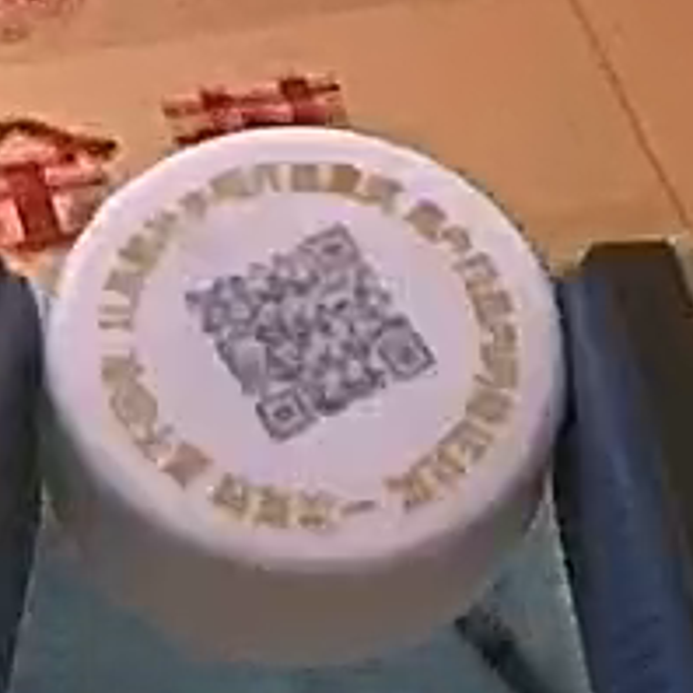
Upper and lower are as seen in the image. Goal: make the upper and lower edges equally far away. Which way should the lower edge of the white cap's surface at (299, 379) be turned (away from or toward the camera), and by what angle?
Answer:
Turn it 22 degrees away from the camera
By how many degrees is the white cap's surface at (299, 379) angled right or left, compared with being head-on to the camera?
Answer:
5 degrees right
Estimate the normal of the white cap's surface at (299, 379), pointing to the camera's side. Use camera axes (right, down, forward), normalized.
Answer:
(0.10, -0.39, -0.92)
